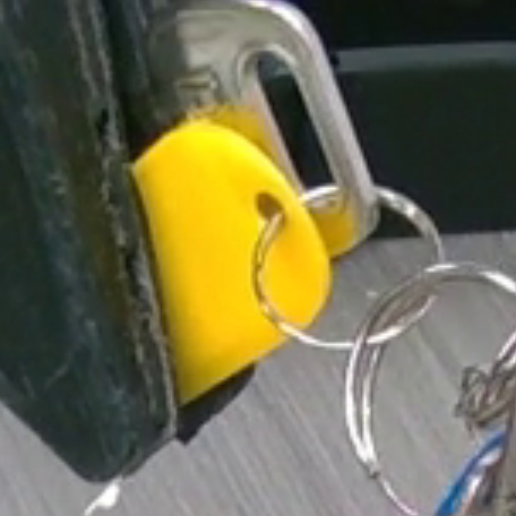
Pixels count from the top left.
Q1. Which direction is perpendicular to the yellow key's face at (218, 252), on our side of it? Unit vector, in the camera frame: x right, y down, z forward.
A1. (-0.54, 0.40, -0.74)

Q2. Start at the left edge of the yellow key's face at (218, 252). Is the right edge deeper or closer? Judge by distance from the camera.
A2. closer

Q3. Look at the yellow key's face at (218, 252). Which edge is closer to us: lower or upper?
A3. upper

